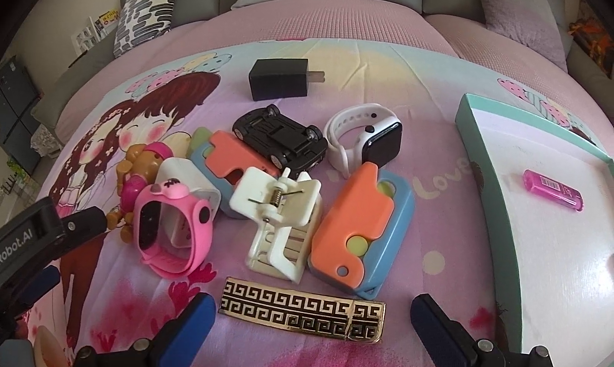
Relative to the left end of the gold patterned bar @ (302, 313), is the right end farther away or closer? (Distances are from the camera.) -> closer
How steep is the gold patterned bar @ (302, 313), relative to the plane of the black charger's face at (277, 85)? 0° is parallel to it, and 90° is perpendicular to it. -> 12 degrees
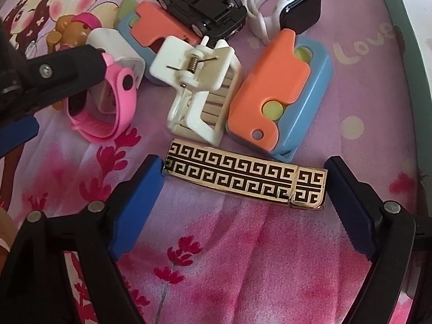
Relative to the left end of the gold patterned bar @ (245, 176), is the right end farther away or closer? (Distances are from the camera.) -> closer
